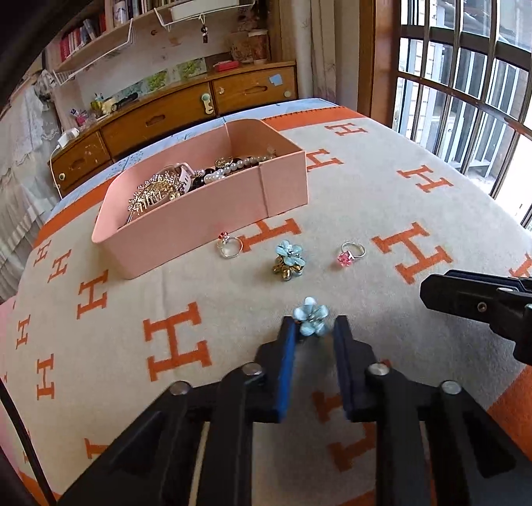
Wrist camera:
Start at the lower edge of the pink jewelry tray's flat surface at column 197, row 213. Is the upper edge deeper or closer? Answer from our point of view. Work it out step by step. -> Normal (right, down, forward): (0.36, 0.65, -0.67)
Result: Closer.
